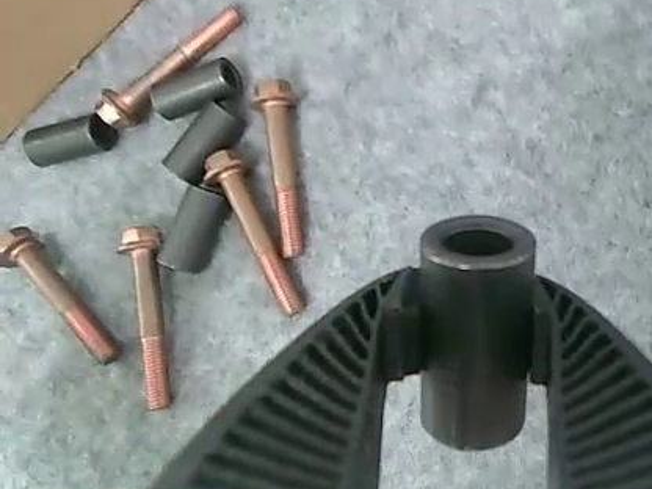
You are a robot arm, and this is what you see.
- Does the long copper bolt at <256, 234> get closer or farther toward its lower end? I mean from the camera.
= closer
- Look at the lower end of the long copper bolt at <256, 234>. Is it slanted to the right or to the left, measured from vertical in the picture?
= right
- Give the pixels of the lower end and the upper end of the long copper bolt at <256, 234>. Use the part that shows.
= <295, 315> and <217, 151>
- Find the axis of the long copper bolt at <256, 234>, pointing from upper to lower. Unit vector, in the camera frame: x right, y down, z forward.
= [0.43, 0.87, -0.23]
